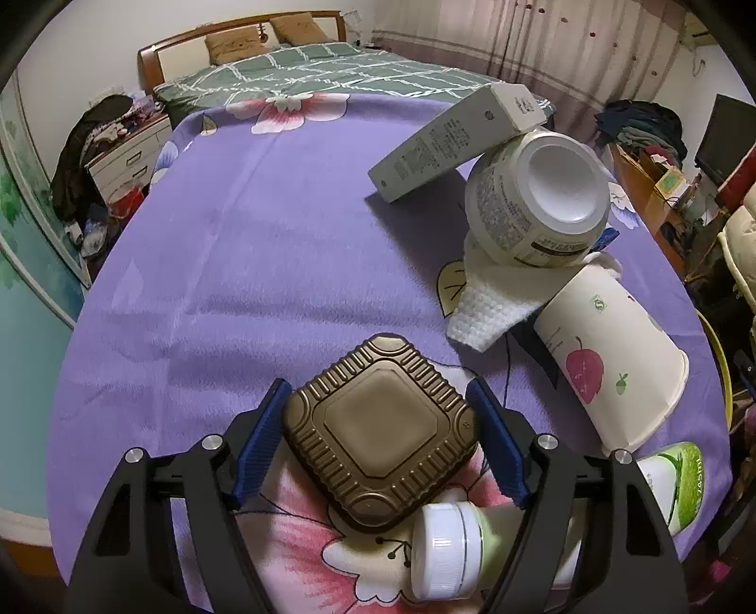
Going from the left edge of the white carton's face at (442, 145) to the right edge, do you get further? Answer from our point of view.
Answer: No
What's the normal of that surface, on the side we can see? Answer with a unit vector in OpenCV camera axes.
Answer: [-0.66, 0.60, -0.46]
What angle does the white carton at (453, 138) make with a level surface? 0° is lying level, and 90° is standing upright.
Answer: 52 degrees
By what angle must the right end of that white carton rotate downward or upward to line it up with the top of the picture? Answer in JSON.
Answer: {"turn": "down", "degrees": 31}
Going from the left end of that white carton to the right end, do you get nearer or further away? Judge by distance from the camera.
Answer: Nearer
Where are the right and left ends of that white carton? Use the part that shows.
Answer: (532, 94) and (377, 189)
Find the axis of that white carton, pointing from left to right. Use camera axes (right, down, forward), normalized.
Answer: [0.55, -0.09, -0.83]
